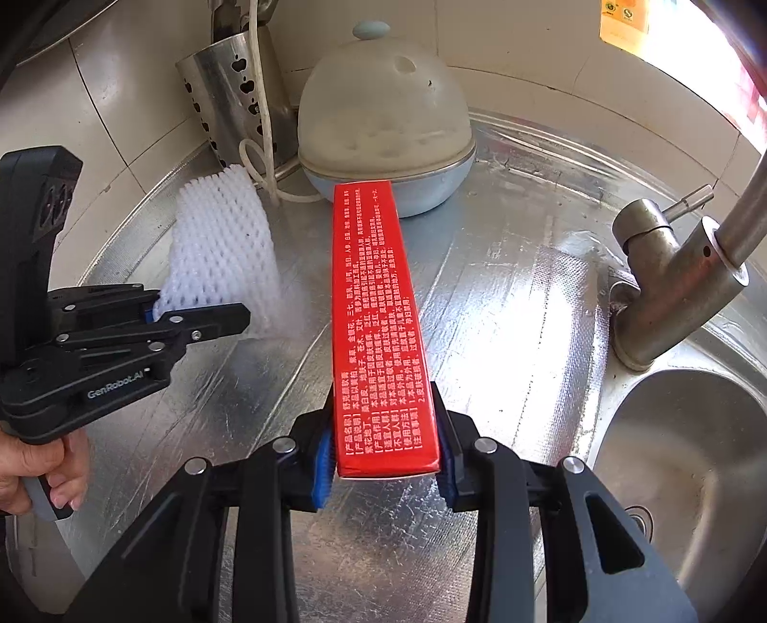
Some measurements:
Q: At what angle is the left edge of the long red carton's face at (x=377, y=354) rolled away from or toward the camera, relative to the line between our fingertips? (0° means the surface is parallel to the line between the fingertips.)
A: 4° away from the camera
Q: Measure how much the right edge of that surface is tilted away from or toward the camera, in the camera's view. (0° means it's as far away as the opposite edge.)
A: 4° toward the camera
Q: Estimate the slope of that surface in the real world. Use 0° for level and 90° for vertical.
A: 3°
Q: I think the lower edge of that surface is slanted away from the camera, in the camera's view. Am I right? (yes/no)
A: No
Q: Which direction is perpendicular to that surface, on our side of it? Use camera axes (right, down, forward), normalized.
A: [-0.05, -0.55, -0.84]
